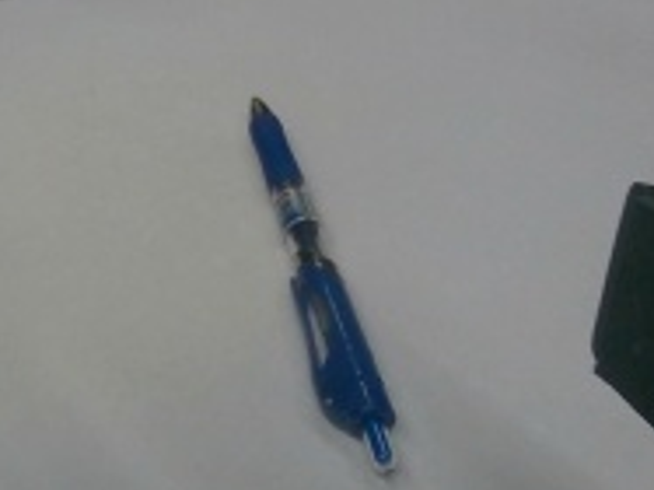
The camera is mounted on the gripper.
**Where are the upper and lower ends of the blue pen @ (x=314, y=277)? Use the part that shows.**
(x=257, y=98) and (x=376, y=474)

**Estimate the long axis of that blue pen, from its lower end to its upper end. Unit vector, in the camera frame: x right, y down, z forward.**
x=-0.23, y=-0.69, z=0.69

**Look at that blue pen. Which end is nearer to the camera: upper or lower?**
Lower

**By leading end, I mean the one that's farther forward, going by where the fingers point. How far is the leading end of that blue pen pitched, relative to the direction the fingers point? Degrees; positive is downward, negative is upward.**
-20

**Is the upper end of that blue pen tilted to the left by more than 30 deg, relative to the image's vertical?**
No

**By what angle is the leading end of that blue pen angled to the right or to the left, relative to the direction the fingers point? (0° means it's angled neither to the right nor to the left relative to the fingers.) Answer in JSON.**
{"direction": "left", "degrees": 3}

